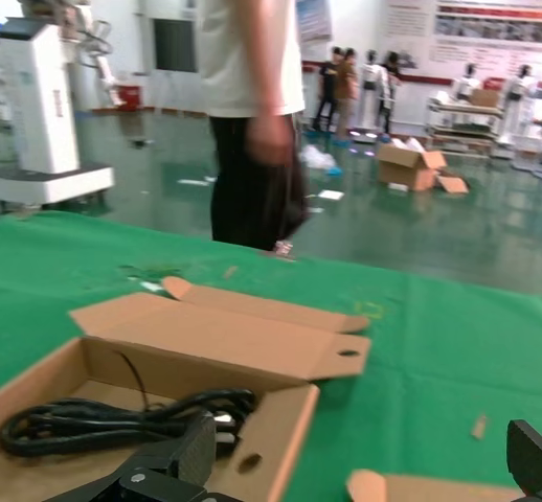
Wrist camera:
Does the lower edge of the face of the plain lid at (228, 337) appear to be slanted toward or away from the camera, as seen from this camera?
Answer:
Toward the camera.
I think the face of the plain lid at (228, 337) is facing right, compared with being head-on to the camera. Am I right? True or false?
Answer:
True.
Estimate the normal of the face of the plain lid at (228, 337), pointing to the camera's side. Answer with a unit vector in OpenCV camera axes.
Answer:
x=0.15, y=-0.98, z=-0.11
